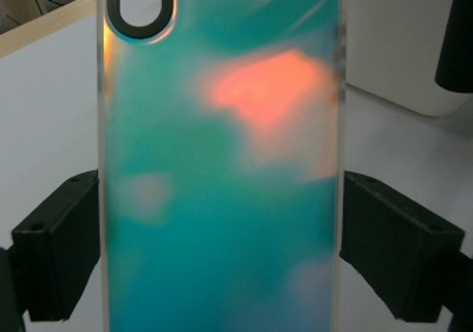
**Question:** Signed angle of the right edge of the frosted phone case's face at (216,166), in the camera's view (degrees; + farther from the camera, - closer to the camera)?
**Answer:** 3

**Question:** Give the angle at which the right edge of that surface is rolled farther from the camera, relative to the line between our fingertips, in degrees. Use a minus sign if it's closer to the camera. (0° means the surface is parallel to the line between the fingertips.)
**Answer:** -1

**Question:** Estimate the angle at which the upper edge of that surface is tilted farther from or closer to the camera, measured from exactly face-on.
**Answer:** Closer to the camera by 2 degrees.

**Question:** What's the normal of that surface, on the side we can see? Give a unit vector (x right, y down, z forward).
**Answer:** x=0.12, y=0.04, z=-0.99

